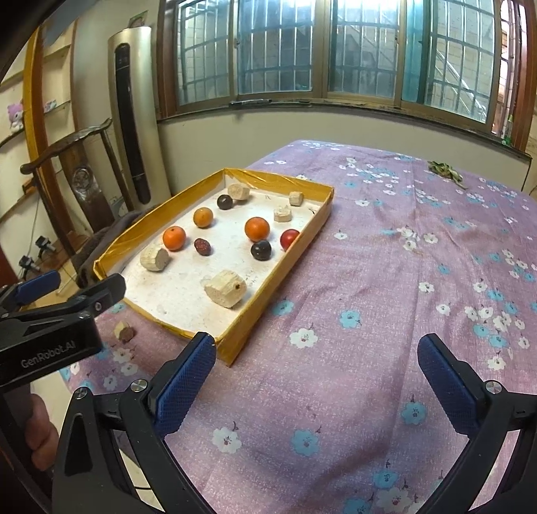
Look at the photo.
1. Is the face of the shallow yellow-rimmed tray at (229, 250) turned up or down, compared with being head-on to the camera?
up
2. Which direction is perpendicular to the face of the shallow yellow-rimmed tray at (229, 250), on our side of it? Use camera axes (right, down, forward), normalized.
[-0.05, -0.76, -0.65]
